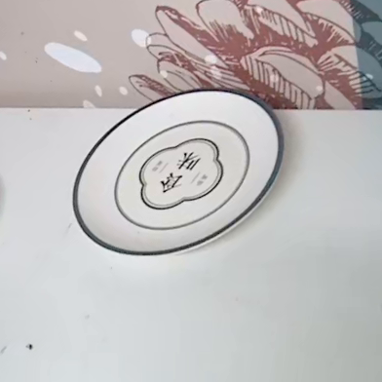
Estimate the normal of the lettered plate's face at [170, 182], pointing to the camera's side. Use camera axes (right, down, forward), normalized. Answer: (-0.33, -0.64, -0.70)
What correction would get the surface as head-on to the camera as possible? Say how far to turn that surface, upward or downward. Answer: turn it downward by 43°
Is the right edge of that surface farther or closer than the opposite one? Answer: closer
